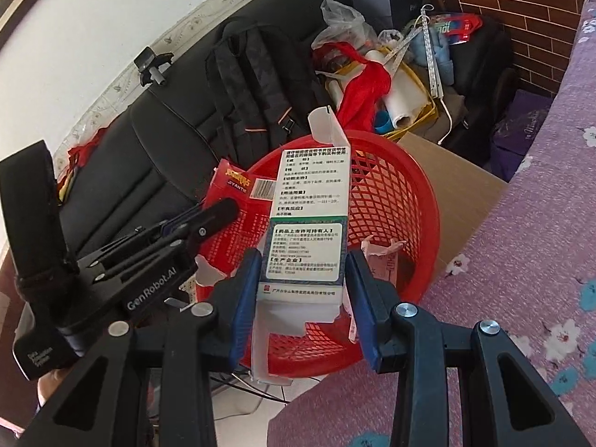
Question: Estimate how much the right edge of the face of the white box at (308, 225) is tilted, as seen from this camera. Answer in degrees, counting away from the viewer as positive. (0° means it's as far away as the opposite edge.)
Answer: -20

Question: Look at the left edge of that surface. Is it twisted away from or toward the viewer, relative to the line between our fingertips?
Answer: away from the viewer

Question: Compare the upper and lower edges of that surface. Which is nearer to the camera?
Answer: the lower edge

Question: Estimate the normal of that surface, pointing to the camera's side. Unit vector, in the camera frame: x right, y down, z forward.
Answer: [-0.34, -0.46, -0.82]

